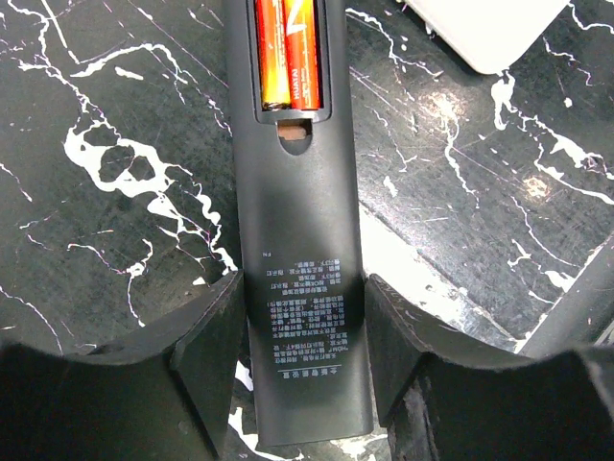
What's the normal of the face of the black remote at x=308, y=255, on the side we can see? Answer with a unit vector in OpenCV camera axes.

(0.07, 0.03, -1.00)

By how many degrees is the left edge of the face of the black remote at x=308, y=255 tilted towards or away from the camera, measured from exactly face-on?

4 deg towards

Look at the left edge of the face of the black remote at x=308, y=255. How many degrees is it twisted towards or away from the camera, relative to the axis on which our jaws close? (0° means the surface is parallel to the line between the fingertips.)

4 deg towards

